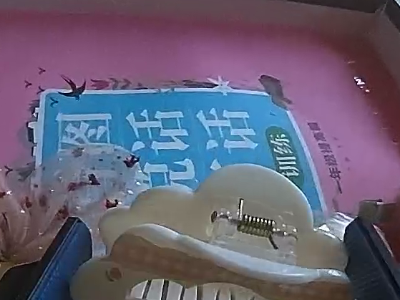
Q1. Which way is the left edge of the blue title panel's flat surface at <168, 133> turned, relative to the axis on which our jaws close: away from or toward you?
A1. toward

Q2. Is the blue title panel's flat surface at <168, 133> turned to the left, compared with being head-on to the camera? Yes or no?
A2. no

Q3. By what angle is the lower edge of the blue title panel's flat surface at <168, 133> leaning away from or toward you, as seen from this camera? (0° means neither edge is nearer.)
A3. 41° toward

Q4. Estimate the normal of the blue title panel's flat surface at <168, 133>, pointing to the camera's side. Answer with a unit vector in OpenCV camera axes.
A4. [0.19, -0.63, -0.76]

